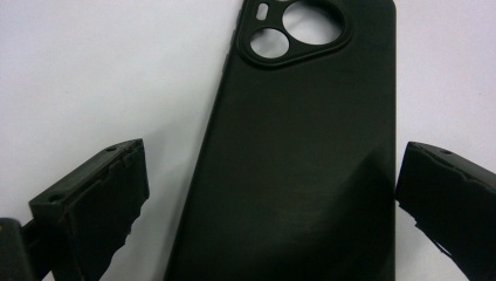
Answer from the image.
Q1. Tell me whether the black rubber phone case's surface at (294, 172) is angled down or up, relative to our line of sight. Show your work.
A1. Normal (right, down, forward): (0.03, -0.33, -0.94)
Result: Up.

